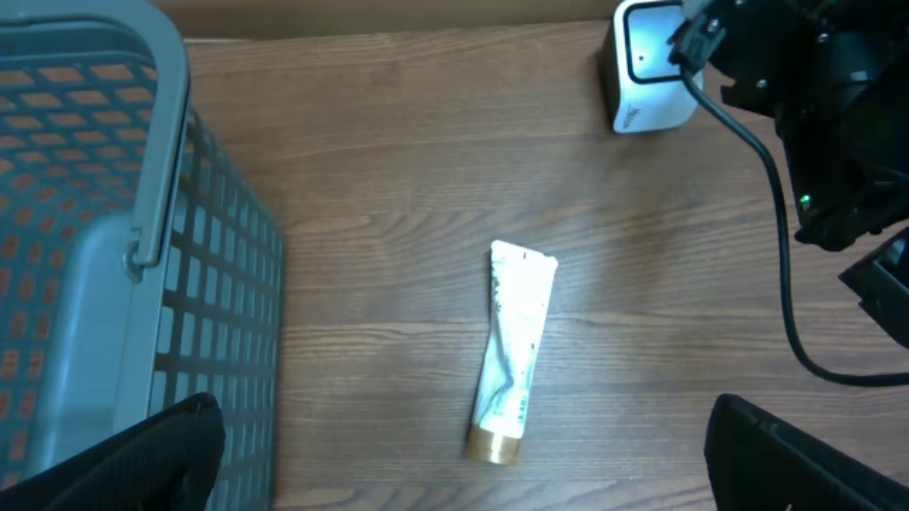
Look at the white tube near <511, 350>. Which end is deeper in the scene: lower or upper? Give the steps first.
Ends: upper <528, 245>; lower <492, 462>
Axis, lower to upper (right, down, forward): x=0.21, y=-0.92, z=0.33
Result: Upper.
